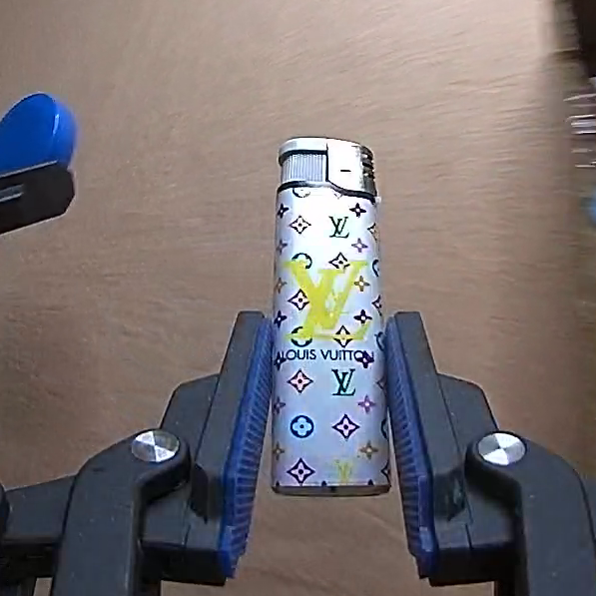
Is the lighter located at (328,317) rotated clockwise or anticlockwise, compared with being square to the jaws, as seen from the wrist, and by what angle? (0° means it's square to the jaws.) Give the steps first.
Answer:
Ends: upper (324,138); lower (331,495)
Axis, lower to upper (right, down, forward): [0.00, -0.96, 0.26]
Fingers: [0.04, -0.45, 0.89]
Result: 1 degree anticlockwise.
